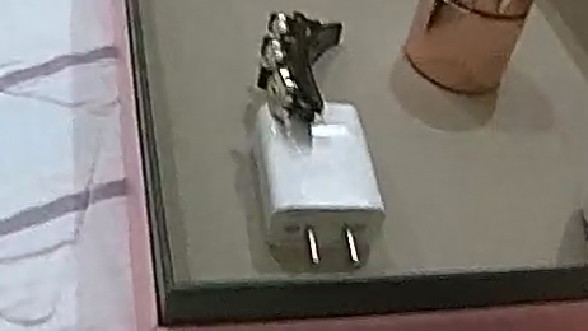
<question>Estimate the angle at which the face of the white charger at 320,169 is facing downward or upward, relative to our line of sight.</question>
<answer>Up by 43 degrees.</answer>
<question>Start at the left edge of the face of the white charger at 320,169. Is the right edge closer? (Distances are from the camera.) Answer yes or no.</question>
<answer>No.</answer>
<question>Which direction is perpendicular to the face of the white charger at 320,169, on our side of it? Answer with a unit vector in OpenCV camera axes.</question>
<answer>x=0.17, y=-0.67, z=-0.72</answer>
